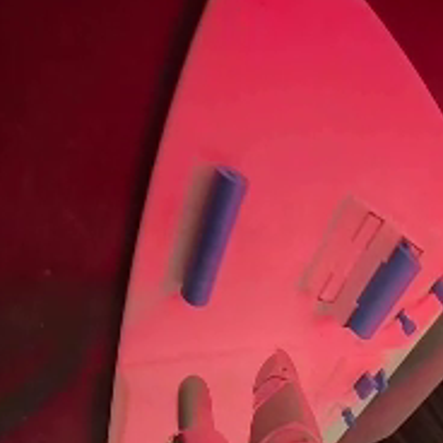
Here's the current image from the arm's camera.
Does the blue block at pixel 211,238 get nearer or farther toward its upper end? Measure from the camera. nearer
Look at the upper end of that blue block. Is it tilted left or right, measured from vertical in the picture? right
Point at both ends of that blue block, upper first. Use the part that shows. 233,171 and 192,305
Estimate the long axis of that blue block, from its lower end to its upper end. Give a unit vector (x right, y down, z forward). (0.34, -0.88, -0.32)
